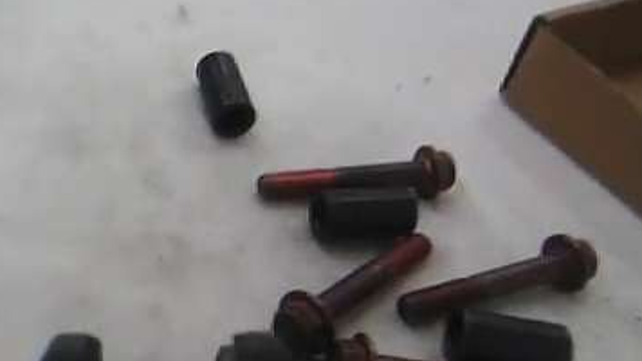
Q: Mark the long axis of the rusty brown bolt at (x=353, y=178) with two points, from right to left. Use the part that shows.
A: (x=455, y=169) and (x=256, y=187)
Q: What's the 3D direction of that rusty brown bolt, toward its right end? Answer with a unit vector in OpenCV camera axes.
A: [0.92, -0.09, 0.39]
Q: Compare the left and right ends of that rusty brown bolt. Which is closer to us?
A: The left end
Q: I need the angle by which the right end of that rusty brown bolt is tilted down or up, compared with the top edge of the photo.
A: 5 deg up
